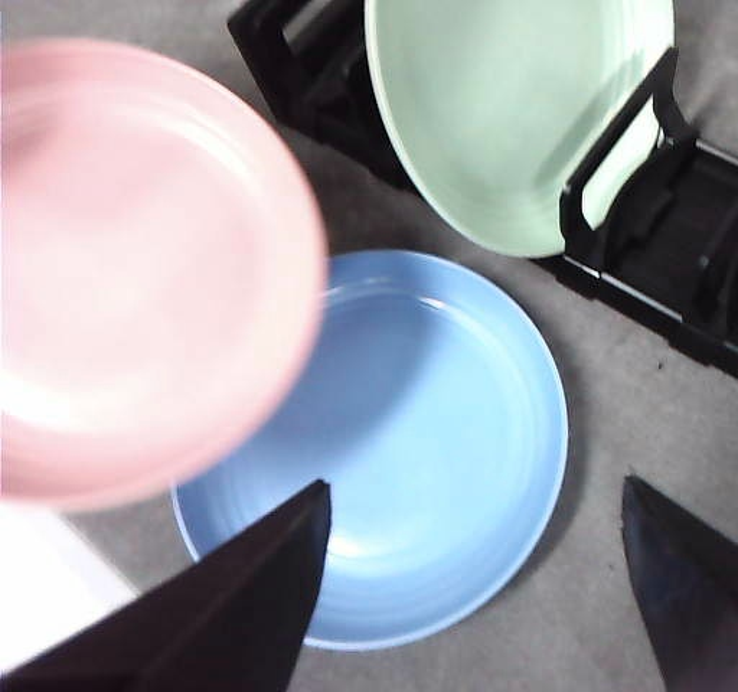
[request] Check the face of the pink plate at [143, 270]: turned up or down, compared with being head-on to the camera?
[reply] up
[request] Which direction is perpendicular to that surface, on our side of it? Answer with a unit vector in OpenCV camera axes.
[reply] (-0.03, -0.11, -0.99)
